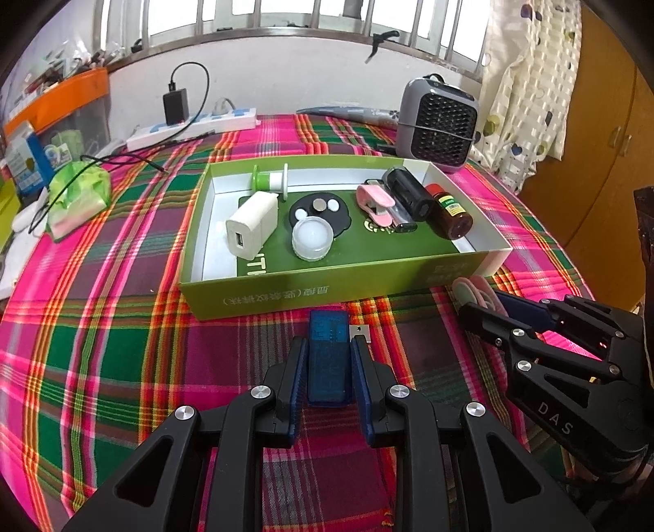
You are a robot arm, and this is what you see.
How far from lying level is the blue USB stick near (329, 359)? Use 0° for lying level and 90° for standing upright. 5°
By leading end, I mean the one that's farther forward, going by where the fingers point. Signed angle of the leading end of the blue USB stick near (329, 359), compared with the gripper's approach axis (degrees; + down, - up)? -40
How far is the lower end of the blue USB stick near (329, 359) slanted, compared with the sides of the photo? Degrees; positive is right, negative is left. 2
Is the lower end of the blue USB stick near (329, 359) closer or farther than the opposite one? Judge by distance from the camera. Closer
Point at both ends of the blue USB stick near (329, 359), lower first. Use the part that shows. (331, 407) and (327, 310)
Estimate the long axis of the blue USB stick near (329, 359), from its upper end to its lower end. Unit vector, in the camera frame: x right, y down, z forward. x=0.04, y=0.80, z=-0.60
